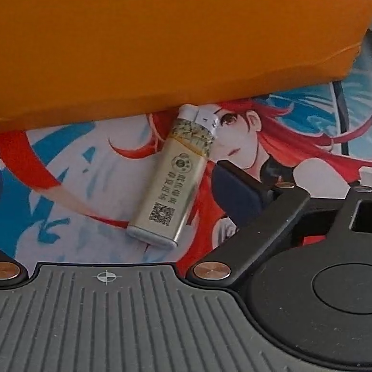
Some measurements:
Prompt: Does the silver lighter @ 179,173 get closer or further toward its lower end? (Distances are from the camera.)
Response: Closer

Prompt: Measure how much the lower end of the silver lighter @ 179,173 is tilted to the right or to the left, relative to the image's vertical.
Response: 20° to the left

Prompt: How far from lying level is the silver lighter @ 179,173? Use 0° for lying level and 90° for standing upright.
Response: 1°

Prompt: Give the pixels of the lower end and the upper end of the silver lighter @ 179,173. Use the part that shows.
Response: 152,244 and 203,100

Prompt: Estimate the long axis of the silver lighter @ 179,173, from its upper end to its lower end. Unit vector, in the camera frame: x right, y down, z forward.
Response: [-0.26, 0.80, -0.54]

